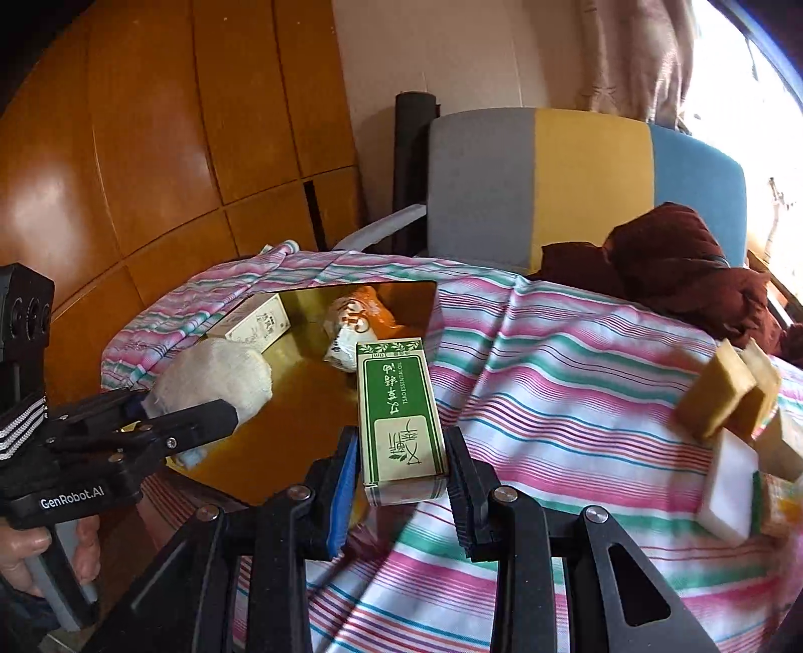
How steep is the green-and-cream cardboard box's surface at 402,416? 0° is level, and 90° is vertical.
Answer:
11 deg.
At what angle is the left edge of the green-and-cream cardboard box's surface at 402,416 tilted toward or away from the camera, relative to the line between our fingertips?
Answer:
Away by 1 deg.
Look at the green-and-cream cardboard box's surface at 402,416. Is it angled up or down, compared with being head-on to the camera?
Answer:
Up.
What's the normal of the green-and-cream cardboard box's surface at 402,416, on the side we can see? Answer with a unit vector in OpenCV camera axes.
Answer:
x=-0.02, y=-0.75, z=-0.67
